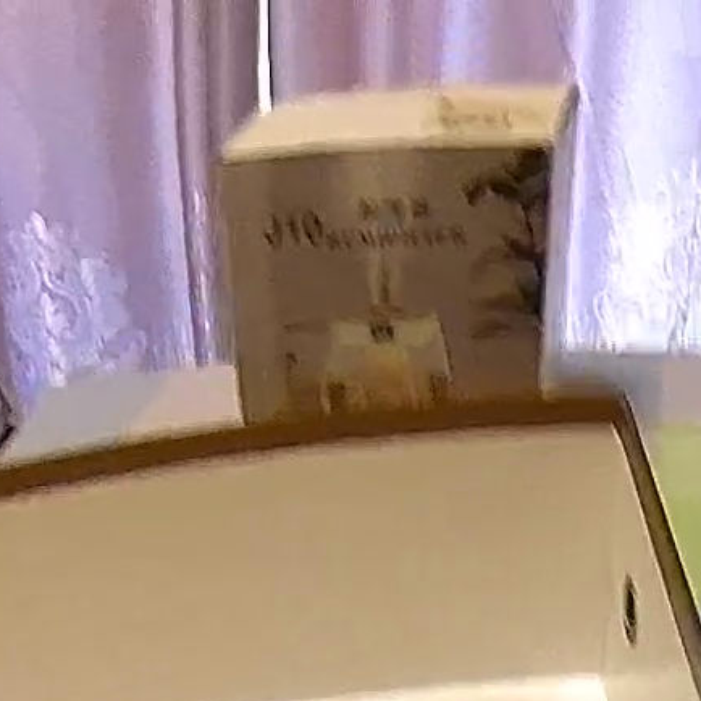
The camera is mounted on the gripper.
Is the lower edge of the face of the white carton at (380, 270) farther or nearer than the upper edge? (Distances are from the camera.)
farther
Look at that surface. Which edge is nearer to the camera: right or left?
the right edge
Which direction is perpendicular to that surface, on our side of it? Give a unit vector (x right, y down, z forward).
[-0.22, 0.37, -0.90]
